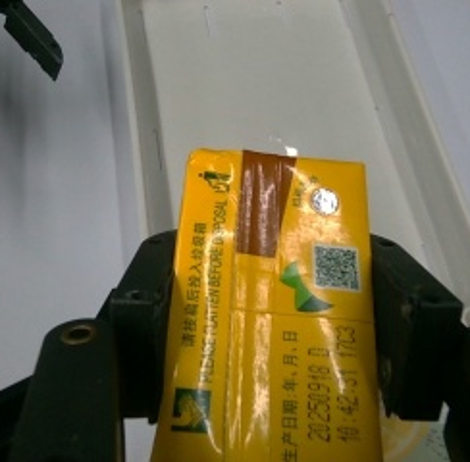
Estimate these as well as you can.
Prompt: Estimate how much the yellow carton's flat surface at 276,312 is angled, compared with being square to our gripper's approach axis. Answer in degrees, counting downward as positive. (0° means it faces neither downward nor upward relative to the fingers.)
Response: -40

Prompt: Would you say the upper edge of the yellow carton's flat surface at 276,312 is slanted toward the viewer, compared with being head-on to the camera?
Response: Nope

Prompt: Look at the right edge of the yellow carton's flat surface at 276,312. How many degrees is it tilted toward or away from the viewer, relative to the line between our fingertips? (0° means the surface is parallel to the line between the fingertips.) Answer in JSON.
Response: {"direction": "none", "degrees": 0}

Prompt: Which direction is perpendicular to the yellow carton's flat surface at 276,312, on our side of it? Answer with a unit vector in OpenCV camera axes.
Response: (0.03, -0.38, -0.92)

